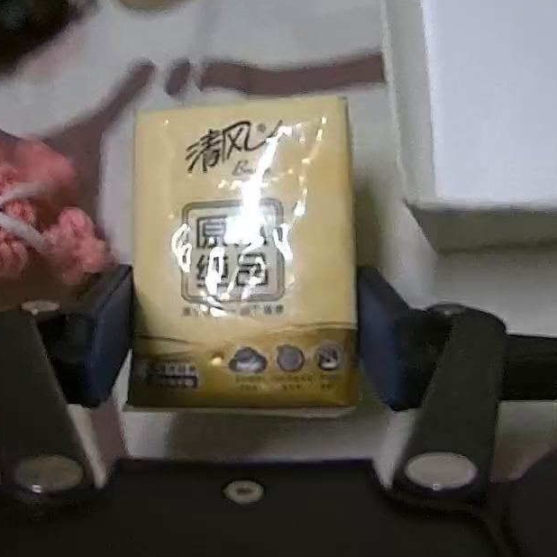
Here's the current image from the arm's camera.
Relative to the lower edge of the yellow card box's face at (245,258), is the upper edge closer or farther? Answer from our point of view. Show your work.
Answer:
Normal (right, down, forward): x=-0.16, y=-0.14, z=-0.98
Result: Farther.
